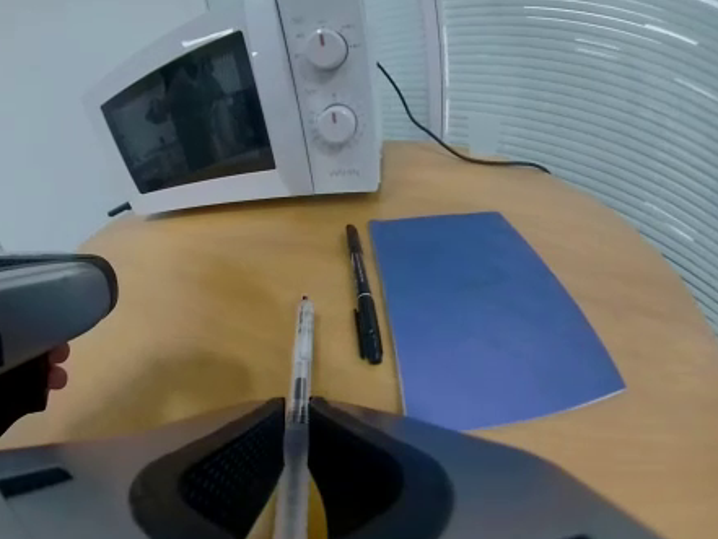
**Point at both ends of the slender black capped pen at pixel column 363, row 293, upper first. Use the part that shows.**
column 351, row 224 and column 373, row 364

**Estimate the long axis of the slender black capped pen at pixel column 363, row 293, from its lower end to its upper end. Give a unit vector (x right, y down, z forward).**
x=-0.11, y=-0.65, z=0.75

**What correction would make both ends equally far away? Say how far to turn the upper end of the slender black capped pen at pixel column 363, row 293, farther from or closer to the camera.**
turn it closer to the camera by 48 deg

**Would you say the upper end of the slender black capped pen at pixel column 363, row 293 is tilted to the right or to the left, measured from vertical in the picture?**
to the left

